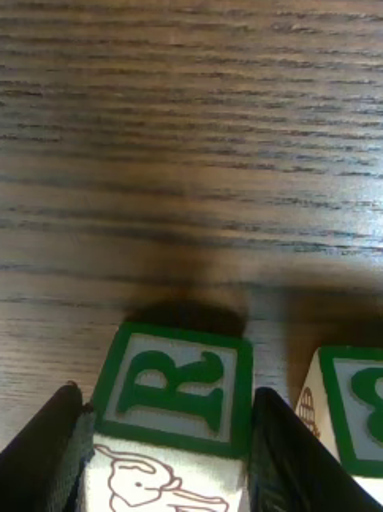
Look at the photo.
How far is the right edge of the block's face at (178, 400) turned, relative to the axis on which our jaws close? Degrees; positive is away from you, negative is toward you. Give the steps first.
Normal (right, down, forward): (0.07, -0.83, -0.56)
Line between the fingertips: (1.00, 0.00, 0.05)
Result: 2
